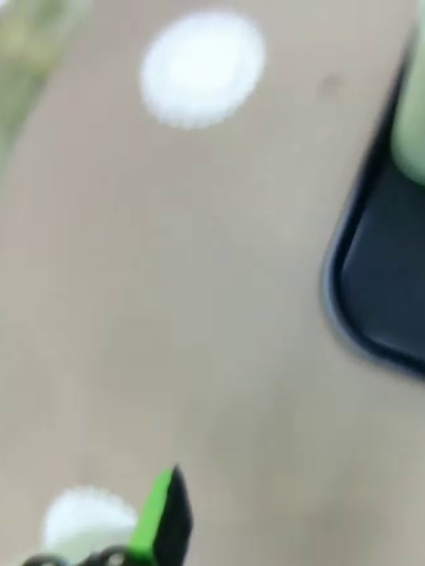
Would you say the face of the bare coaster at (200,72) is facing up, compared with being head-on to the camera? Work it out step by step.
Normal (right, down, forward): [-0.20, -0.11, -0.97]
Result: yes
